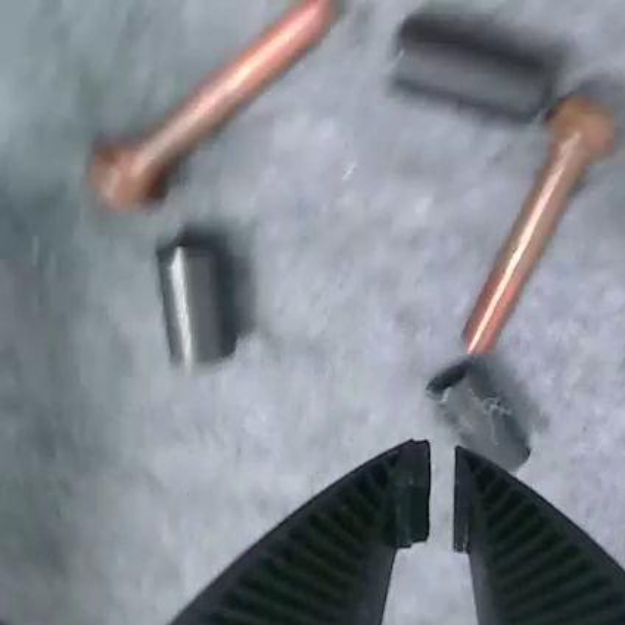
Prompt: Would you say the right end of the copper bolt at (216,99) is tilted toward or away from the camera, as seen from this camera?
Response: Toward

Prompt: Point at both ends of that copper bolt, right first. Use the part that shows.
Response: (330,0) and (101,199)

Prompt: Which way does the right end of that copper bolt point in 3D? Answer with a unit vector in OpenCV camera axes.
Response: x=0.74, y=-0.58, z=-0.33

